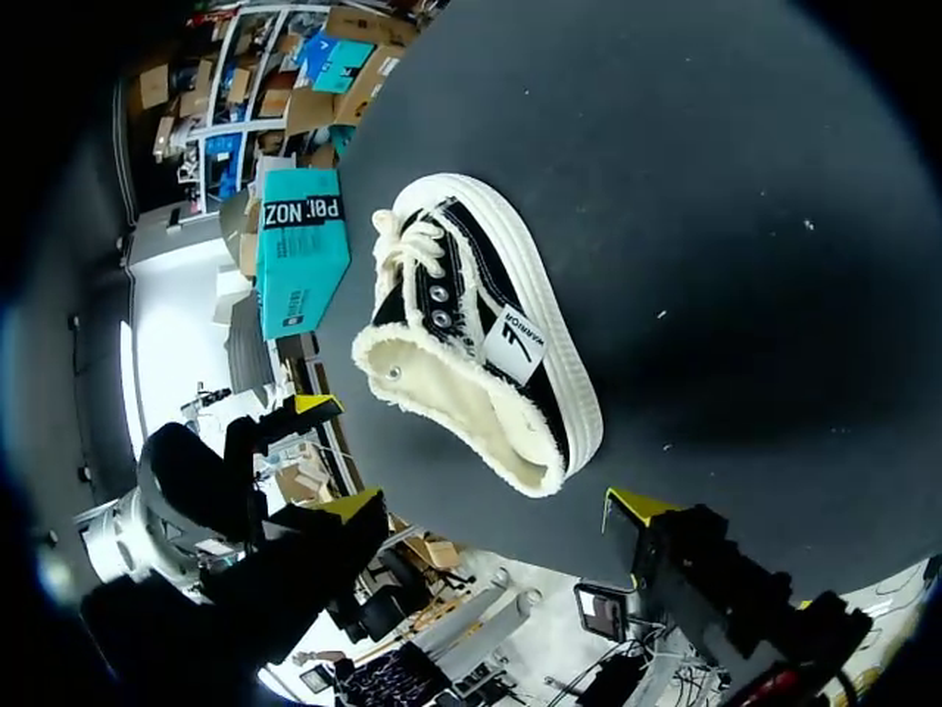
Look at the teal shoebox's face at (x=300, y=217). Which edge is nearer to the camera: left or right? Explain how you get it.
Normal (right, down, forward): x=0.60, y=-0.25, z=-0.76
Result: The left edge
